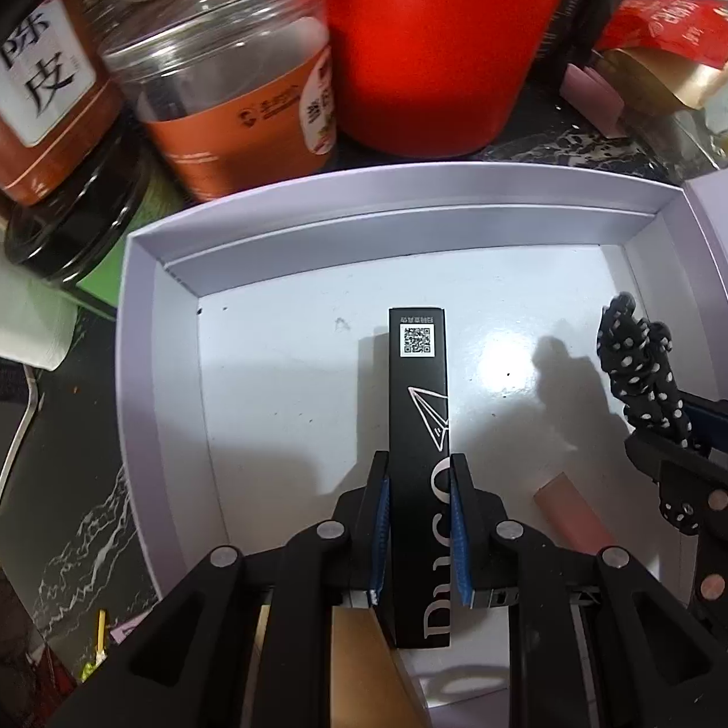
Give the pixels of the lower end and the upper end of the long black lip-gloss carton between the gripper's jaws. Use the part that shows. (x=420, y=647) and (x=417, y=308)
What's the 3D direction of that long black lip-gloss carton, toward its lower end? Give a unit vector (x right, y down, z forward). [-0.02, 0.97, -0.23]
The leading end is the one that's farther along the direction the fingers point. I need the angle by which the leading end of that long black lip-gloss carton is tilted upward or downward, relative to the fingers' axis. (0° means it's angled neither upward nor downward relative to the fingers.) upward by 63 degrees
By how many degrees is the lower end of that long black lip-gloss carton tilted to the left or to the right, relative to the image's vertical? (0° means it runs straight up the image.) to the right by 1 degree
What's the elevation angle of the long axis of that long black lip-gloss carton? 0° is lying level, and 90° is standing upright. 2 degrees
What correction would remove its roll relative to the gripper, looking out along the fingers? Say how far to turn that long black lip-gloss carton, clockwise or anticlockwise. turn it clockwise by 1 degree
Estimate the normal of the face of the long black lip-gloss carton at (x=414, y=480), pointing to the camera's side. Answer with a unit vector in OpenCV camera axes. [-0.09, -0.22, -0.97]
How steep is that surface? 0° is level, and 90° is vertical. 4 degrees
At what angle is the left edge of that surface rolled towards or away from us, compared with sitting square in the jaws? towards us by 2 degrees
